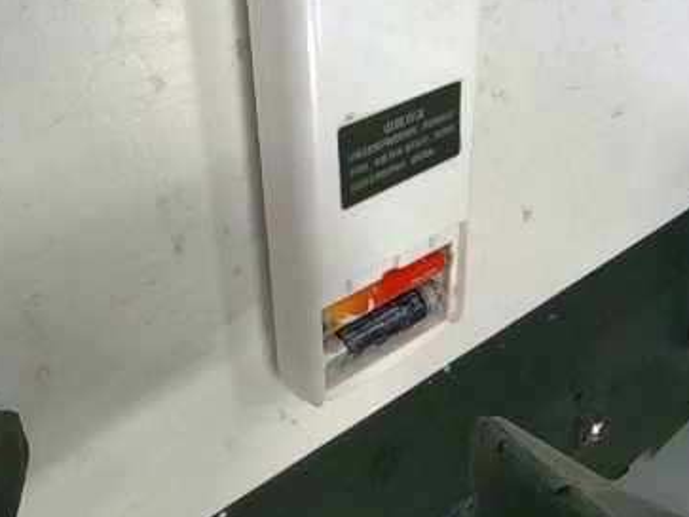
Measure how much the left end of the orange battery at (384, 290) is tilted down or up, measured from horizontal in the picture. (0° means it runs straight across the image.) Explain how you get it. Ends: left (322, 322); right (447, 256)
Result: 28 degrees down
